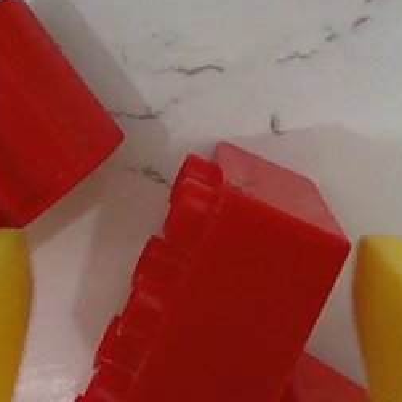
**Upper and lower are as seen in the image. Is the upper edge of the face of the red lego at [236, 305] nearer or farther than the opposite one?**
nearer

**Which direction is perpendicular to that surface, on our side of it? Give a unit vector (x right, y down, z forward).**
(-0.01, 0.37, -0.93)

